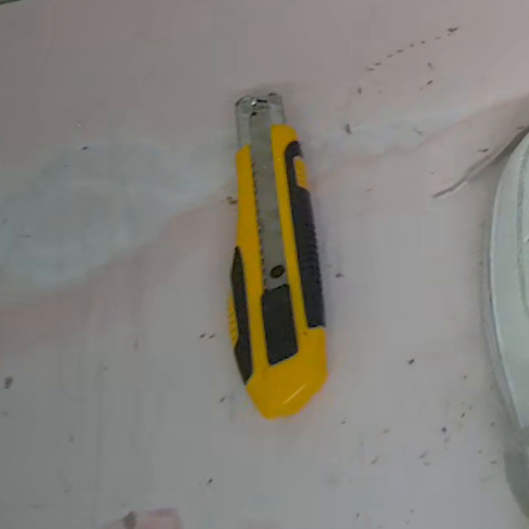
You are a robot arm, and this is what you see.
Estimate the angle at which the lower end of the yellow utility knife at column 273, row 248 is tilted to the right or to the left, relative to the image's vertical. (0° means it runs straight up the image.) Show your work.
Ends: lower column 282, row 416; upper column 264, row 94
Result: 3° right
